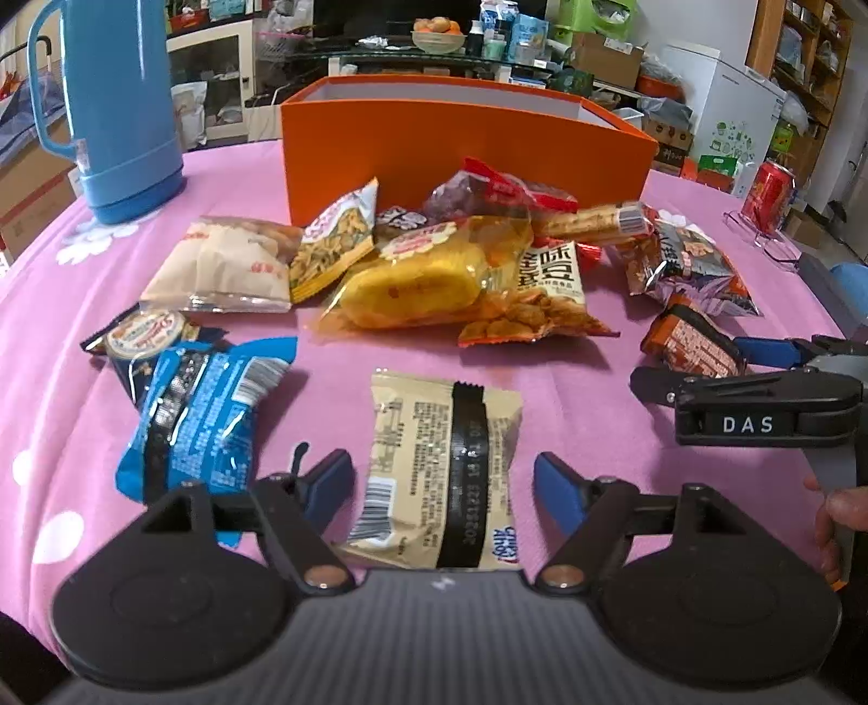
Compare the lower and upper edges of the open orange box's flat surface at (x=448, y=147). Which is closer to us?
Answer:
The upper edge
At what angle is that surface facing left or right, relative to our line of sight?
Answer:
Right by 5°
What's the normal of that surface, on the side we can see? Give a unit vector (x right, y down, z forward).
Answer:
(0.06, 0.73, -0.68)
